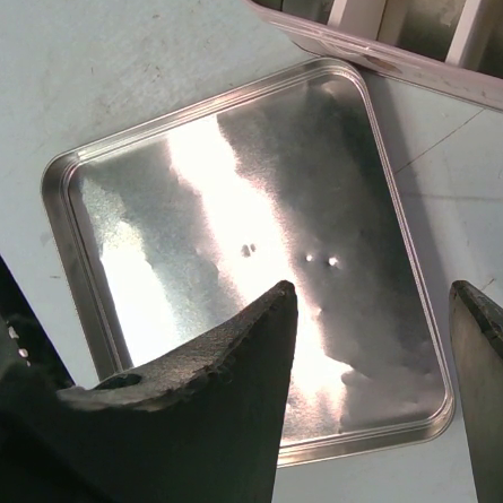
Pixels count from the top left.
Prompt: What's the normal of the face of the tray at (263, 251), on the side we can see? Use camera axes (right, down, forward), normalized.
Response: (-0.43, 0.14, -0.89)

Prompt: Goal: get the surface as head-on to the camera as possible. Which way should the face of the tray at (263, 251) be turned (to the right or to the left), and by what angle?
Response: turn it right by 24°

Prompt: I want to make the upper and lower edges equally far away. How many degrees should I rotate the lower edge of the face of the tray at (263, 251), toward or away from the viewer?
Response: turn it toward the viewer by 9°

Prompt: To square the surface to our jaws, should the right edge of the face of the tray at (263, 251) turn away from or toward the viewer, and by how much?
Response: turn it away from the viewer by 11°

